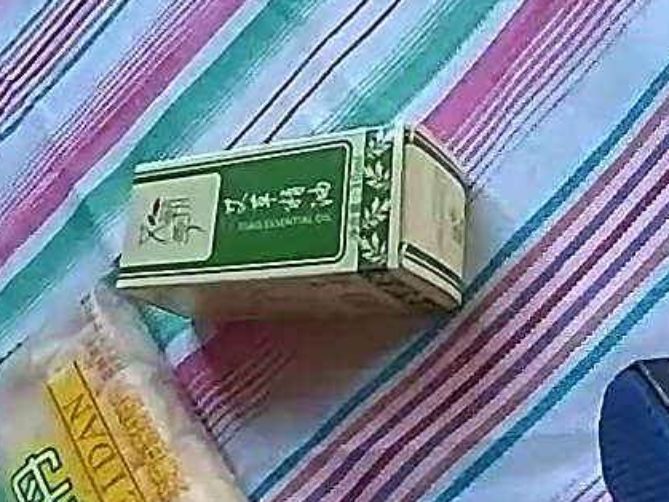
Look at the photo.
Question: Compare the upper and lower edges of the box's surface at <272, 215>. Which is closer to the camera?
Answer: lower

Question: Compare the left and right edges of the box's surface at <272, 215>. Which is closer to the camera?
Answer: right

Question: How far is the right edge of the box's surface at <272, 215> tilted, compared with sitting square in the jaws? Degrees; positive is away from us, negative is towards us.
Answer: -34

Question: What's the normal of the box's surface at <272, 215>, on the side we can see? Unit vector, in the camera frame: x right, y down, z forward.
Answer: (-0.48, -0.28, -0.83)

